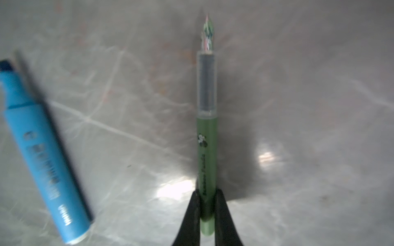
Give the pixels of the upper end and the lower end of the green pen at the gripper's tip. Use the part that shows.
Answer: (202,15) and (209,235)
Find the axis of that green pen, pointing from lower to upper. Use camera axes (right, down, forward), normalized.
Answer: [-0.04, -0.98, -0.20]
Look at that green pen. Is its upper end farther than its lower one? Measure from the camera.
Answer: No
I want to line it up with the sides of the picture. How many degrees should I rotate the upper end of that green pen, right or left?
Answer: Turn it 2° right
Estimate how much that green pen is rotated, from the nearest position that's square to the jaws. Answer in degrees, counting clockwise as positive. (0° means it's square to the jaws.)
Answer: -2
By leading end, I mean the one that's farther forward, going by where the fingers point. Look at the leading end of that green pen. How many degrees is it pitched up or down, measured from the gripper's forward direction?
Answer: 73° up
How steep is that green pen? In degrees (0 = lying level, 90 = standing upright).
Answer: 5°
